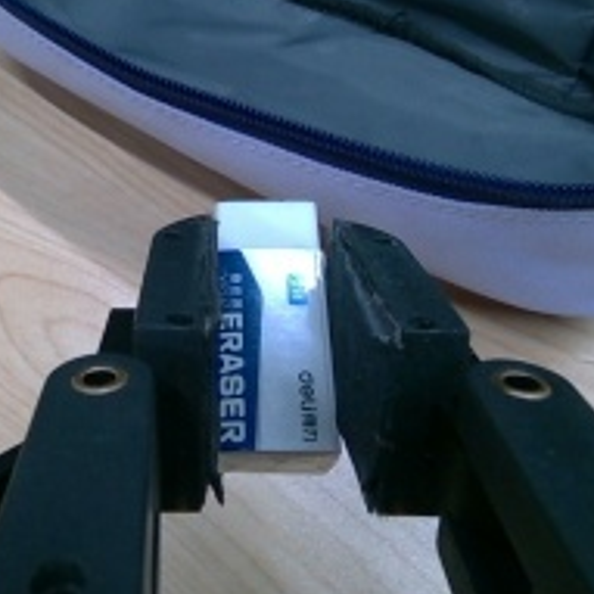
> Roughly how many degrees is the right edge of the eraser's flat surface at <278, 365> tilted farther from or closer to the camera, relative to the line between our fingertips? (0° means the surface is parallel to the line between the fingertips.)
Closer to the camera by 2°.
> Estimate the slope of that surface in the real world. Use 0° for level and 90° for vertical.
8°.
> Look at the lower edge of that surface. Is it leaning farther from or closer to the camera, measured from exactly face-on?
Closer to the camera.
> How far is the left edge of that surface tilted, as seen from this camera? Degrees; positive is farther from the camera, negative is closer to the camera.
-3
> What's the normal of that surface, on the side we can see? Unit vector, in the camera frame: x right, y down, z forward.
x=0.07, y=-0.43, z=-0.90
